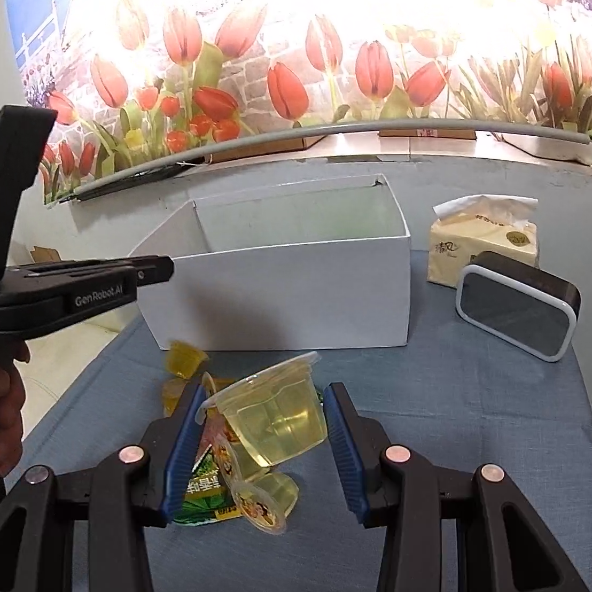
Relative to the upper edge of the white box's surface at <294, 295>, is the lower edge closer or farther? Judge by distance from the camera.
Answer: Farther.
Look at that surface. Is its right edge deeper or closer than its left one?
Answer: Closer.
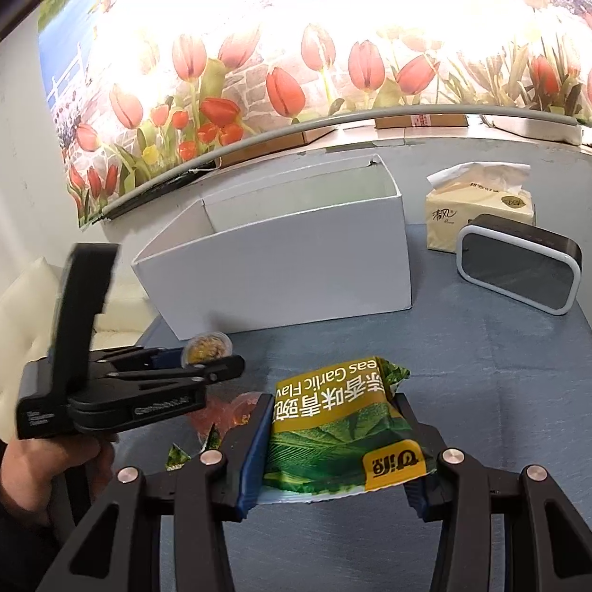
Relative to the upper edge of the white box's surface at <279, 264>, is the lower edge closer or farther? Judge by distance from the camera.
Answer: Farther.
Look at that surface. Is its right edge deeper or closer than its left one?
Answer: Closer.
